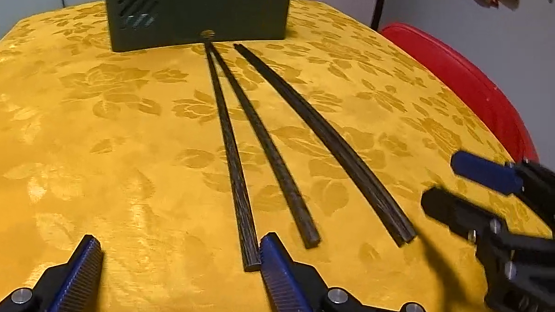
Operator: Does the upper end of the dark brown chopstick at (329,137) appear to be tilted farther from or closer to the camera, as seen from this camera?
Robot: Farther.
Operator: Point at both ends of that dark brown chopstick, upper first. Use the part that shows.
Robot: (235,43) and (408,242)
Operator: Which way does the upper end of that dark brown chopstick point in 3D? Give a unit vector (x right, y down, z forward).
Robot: [-0.47, -0.66, 0.59]
